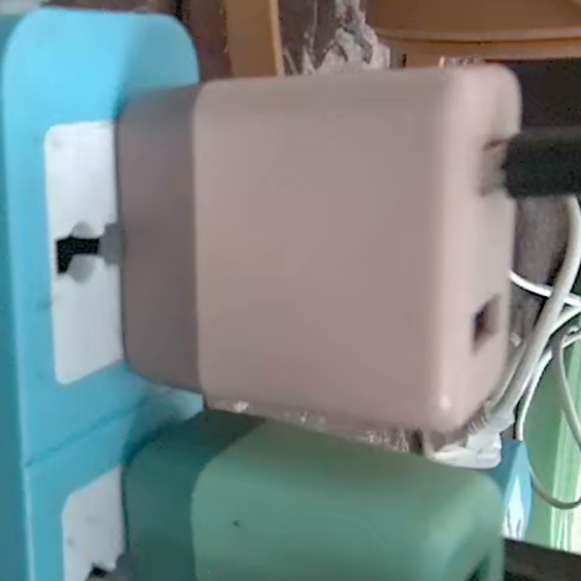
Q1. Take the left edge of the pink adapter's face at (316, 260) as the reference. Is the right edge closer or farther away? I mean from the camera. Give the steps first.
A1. Normal (right, down, forward): (-0.36, 0.19, -0.91)
Result: Closer.

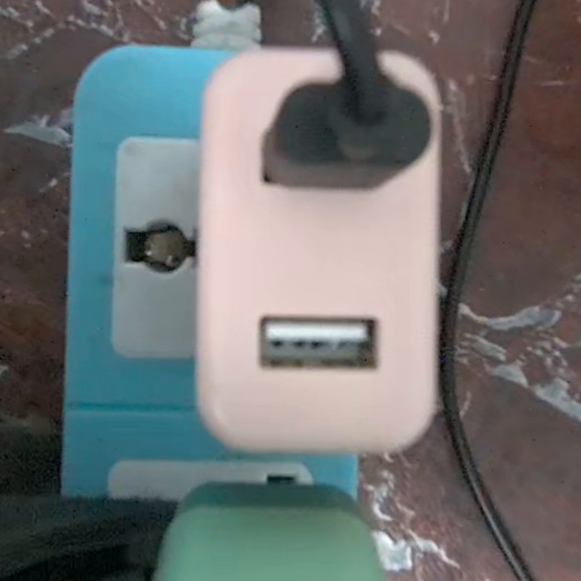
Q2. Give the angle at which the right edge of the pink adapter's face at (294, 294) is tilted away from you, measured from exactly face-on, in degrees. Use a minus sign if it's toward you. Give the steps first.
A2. Normal (right, down, forward): (0.09, 0.04, -0.99)
Result: 6

